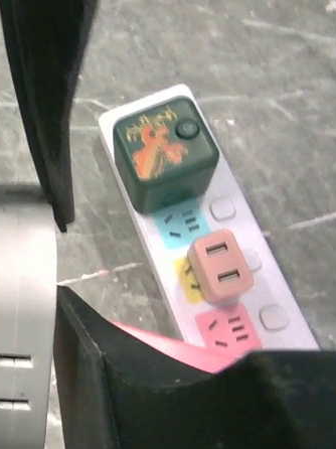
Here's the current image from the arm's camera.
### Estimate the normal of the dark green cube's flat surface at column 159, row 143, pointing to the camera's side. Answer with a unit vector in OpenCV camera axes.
x=0.06, y=-0.30, z=-0.95

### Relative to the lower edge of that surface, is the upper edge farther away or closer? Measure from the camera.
farther away

